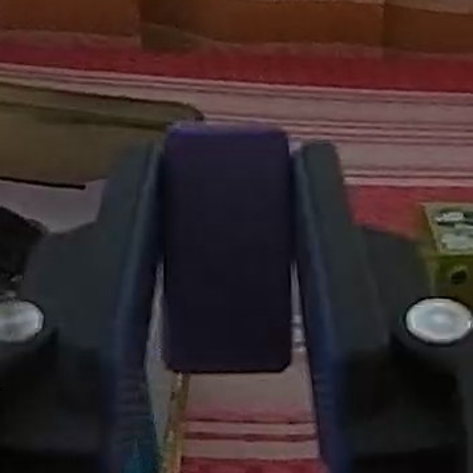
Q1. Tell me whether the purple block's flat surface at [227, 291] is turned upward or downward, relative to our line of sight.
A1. Down.

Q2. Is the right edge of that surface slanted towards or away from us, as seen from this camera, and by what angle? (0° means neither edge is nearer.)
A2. 2 degrees away.

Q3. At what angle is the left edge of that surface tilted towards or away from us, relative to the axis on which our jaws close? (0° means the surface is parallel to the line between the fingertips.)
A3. 1 degree towards.

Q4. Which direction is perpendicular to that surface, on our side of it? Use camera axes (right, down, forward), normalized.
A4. [0.04, 0.25, -0.97]

